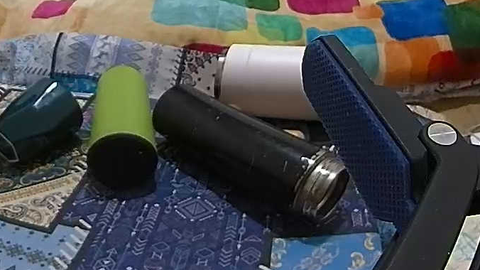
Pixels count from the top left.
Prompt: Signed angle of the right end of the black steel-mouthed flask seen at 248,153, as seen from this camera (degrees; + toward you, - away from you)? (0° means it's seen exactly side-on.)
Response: 32

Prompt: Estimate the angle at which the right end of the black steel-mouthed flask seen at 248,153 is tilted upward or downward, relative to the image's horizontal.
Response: 31 degrees down

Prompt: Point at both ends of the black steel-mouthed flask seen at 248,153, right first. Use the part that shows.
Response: 338,203 and 160,97

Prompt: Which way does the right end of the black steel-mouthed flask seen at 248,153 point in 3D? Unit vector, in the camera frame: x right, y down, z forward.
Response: (0.72, 0.45, -0.53)

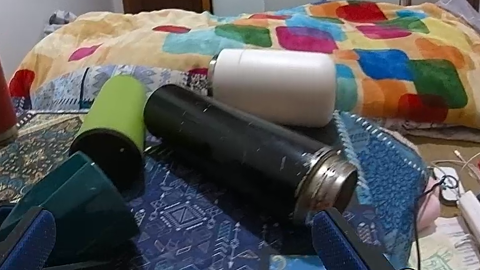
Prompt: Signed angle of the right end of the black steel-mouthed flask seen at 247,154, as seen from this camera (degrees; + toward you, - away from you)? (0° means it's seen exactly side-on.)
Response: 39

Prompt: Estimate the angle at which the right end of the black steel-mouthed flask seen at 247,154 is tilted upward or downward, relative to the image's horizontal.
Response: 29 degrees down

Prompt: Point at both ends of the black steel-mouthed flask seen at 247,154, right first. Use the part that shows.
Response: 345,209 and 147,99

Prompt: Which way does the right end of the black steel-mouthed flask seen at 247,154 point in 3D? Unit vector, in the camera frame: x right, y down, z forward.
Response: (0.72, 0.37, -0.59)

